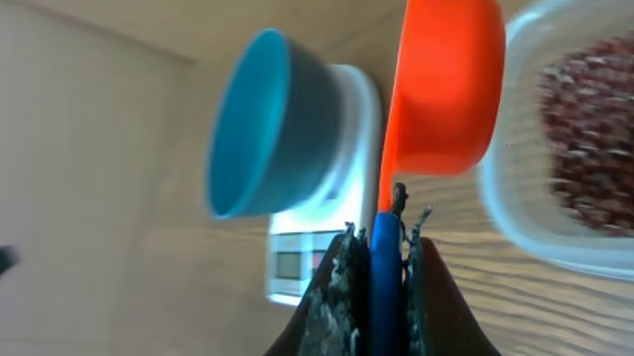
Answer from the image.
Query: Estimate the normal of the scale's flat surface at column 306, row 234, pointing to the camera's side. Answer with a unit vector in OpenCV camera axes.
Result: x=-0.87, y=-0.09, z=-0.49
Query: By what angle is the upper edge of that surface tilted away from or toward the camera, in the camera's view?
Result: 4° away.
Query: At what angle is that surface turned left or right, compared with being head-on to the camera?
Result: 61° left.
